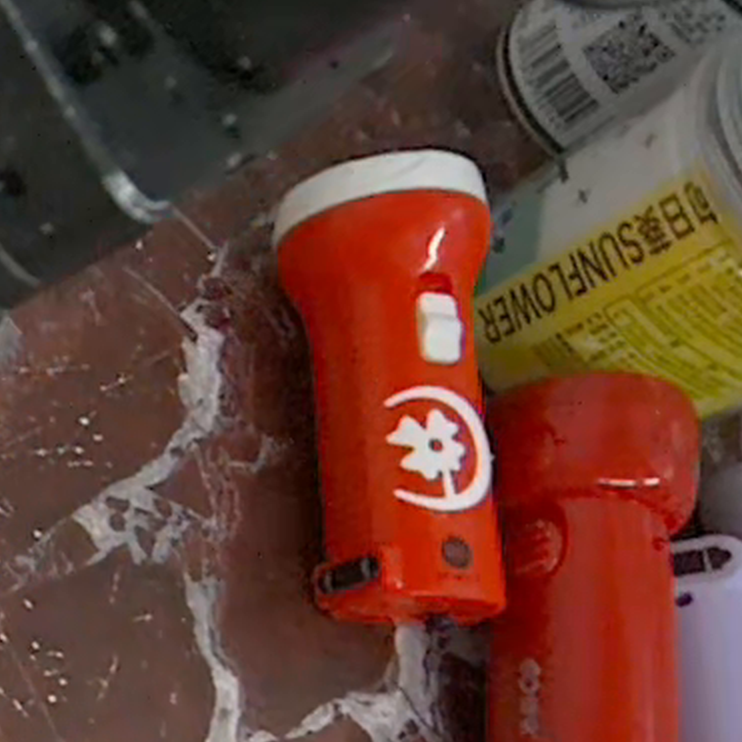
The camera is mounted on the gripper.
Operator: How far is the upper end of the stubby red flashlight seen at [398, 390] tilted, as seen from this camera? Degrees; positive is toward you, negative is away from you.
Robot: -19
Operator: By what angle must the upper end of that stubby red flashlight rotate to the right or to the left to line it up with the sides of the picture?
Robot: Turn it to the right by 3°
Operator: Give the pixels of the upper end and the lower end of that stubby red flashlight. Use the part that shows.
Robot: [384, 155] and [412, 622]
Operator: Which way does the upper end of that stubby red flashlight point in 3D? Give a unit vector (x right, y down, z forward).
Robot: (-0.08, -0.94, 0.33)
